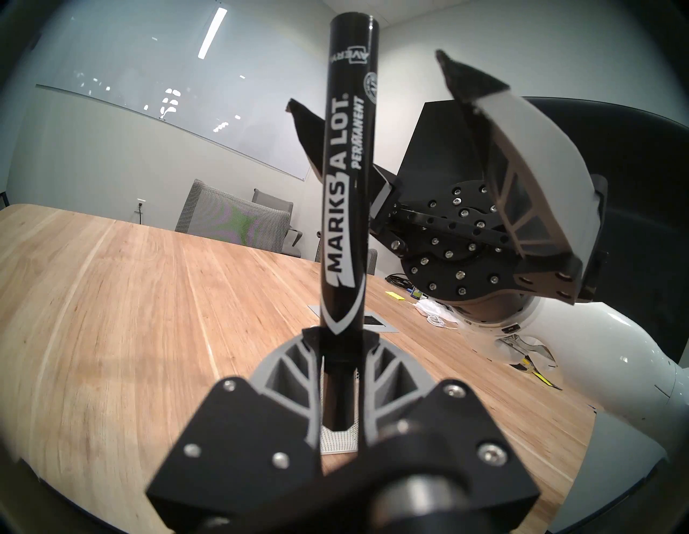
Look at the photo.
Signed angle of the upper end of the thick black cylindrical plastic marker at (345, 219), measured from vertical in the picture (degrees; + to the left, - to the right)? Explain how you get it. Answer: Ends: upper (352, 12); lower (339, 404)
Result: -2
